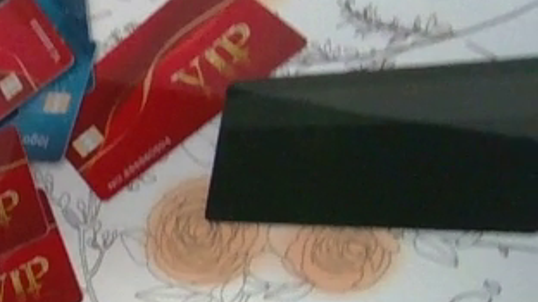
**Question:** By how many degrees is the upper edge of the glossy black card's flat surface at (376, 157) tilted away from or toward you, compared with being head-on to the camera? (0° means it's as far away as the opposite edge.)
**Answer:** away from me by 23 degrees

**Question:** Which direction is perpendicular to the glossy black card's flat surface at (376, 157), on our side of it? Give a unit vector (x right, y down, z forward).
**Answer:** [-0.18, -0.40, -0.90]

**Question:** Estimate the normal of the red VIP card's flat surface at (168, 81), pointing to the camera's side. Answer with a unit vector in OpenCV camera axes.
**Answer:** [-0.19, -0.39, -0.90]

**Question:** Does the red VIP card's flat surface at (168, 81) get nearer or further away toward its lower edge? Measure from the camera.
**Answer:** nearer

